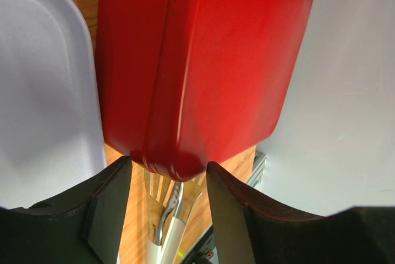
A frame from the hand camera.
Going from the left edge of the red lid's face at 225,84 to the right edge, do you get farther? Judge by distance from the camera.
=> Yes.
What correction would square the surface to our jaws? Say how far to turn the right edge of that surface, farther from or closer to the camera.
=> Turn it 49 degrees closer to the camera.
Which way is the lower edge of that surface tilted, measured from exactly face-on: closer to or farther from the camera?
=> Farther from the camera.
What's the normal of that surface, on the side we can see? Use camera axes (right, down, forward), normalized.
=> [0.81, 0.29, -0.52]
